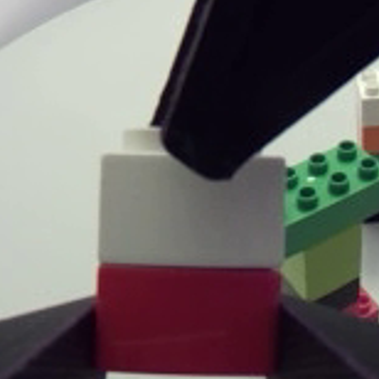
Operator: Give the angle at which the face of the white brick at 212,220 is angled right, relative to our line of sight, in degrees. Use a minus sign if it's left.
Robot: 7
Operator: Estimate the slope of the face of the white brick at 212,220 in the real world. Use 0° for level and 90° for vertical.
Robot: 45 degrees
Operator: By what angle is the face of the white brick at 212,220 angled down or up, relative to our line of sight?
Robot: Up by 4 degrees
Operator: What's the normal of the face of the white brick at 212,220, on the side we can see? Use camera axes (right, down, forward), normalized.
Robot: (0.08, -0.13, -0.99)
